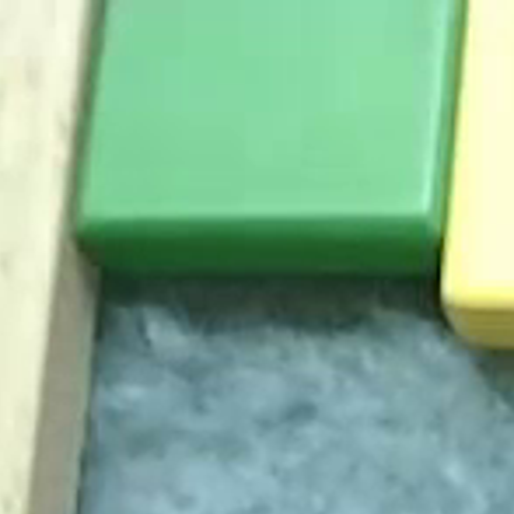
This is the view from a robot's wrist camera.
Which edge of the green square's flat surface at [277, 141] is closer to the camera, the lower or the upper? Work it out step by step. Normal (right, down, forward): [-0.33, -0.47, -0.82]
Result: Lower.
